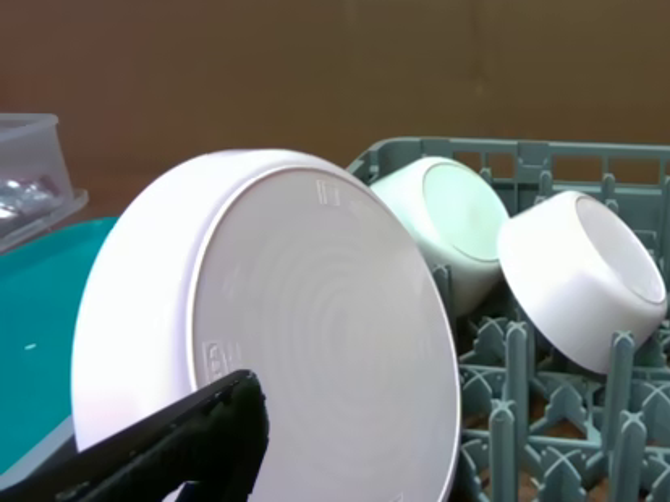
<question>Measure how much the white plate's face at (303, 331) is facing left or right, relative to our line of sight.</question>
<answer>right by 48°</answer>
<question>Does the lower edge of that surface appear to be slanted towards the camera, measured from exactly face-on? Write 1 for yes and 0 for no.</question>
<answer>1</answer>
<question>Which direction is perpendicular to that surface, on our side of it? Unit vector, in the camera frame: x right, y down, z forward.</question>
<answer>(0.76, -0.31, -0.57)</answer>
